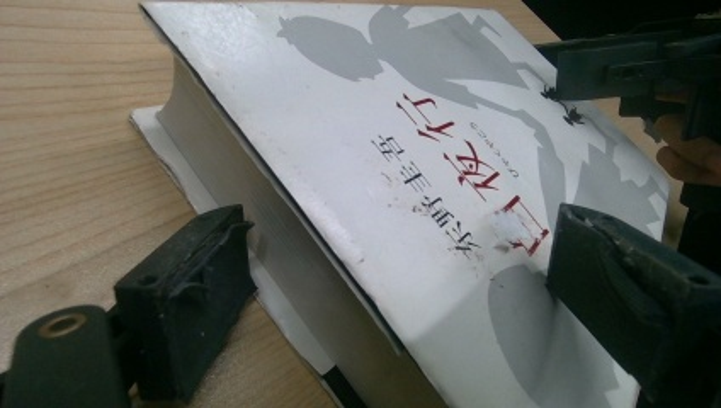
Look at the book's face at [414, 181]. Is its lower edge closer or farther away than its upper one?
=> closer
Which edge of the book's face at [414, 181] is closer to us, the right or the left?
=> the left edge
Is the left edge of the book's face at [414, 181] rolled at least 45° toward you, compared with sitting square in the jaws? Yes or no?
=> no
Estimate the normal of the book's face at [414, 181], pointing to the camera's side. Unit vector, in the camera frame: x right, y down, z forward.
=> (0.47, -0.49, -0.73)
